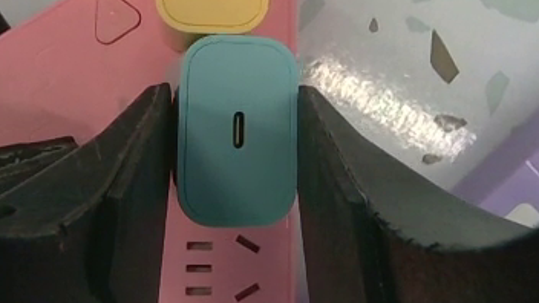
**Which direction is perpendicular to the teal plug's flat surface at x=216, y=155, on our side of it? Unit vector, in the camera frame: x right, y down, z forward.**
x=0.12, y=0.13, z=-0.98

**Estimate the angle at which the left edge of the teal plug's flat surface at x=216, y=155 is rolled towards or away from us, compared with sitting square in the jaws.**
towards by 4 degrees

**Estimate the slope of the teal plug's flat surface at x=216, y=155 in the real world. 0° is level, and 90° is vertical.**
11 degrees

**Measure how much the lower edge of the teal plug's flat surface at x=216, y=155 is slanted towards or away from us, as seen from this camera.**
away by 8 degrees

